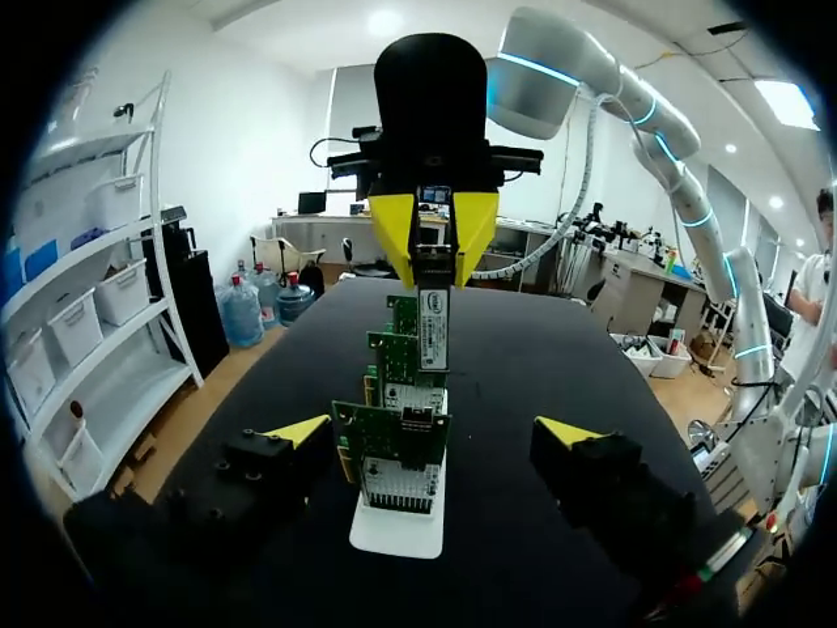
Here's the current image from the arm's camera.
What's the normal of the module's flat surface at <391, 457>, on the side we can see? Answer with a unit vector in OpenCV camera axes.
(-0.11, 0.36, -0.93)
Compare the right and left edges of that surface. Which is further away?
the left edge
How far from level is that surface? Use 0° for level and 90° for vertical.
85°
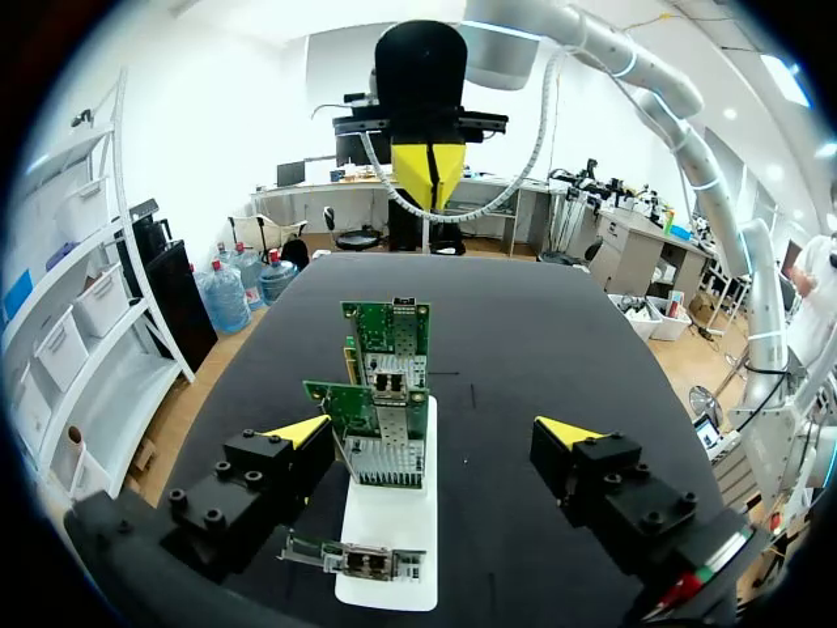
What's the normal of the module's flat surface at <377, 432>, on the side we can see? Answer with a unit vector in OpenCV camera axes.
(-0.06, 0.54, -0.84)
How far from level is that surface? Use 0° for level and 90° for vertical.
88°
